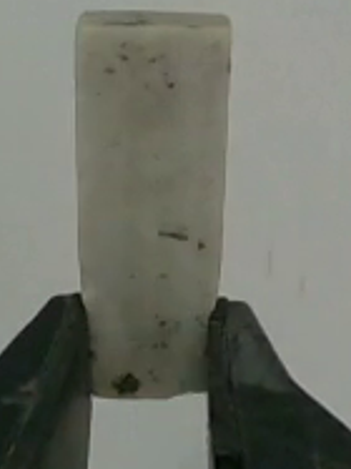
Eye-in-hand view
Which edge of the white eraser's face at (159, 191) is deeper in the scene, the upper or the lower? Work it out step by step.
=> Normal (right, down, forward): x=-0.01, y=0.35, z=-0.94
Result: Lower
